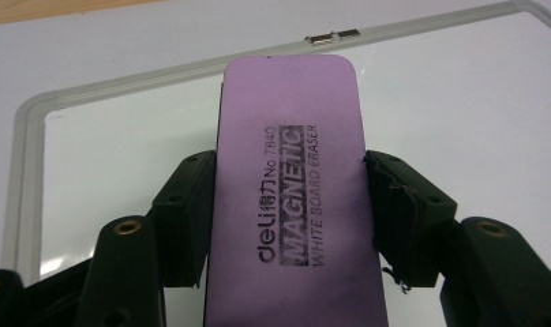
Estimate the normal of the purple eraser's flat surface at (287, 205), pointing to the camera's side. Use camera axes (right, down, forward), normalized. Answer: [0.02, -0.37, -0.93]
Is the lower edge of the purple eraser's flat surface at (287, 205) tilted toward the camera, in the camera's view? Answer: Yes
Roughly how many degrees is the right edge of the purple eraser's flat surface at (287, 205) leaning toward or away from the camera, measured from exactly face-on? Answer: 3° away
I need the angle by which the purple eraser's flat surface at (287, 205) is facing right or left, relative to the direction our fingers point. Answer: 2° left
